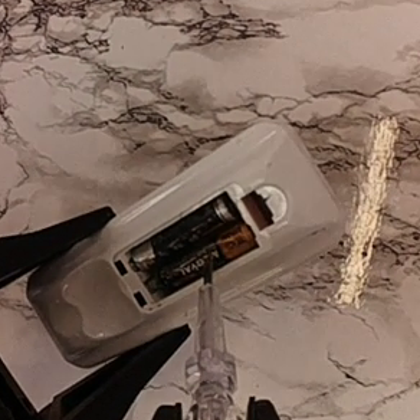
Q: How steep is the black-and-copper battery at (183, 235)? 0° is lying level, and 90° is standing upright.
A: 15 degrees.
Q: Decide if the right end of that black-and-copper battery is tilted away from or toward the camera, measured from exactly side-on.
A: Toward the camera.
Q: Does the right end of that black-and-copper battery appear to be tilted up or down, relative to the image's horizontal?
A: Up.
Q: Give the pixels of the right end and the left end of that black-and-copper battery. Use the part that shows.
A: (234, 205) and (132, 266)
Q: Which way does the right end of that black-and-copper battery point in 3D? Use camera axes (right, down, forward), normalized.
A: [0.79, -0.49, -0.37]
